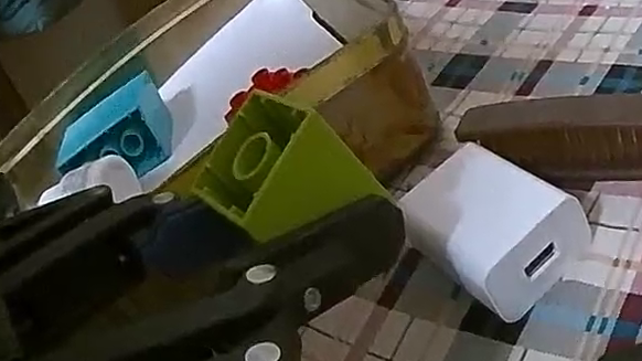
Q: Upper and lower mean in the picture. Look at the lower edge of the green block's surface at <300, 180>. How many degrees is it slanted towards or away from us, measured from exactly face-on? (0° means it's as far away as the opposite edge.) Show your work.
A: Normal (right, down, forward): [0.53, 0.16, -0.83]
Result: 11 degrees away
